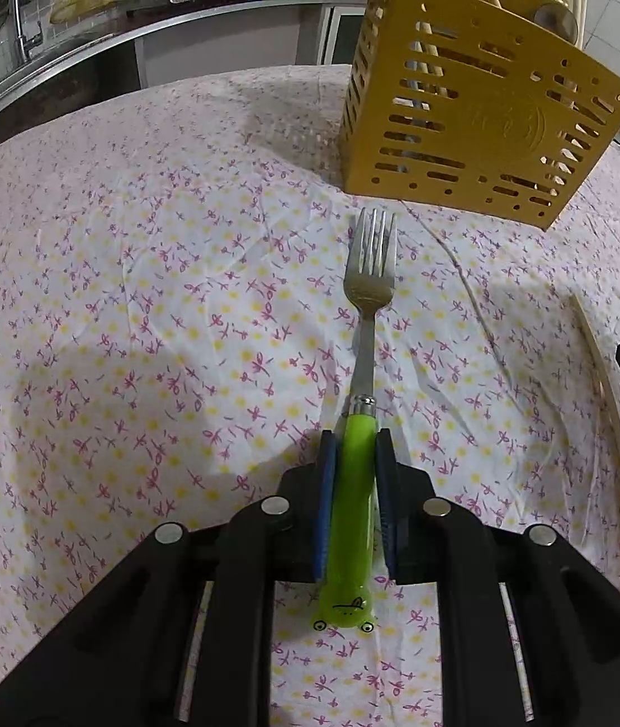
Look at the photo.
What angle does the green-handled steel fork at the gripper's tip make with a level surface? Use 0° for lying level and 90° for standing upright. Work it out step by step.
Ends: lower (342, 632); upper (375, 209)
Axis, upper to lower (right, down, forward): [-0.14, 0.86, -0.49]
Up: [0.07, -0.37, -0.93]
Result: 7 degrees
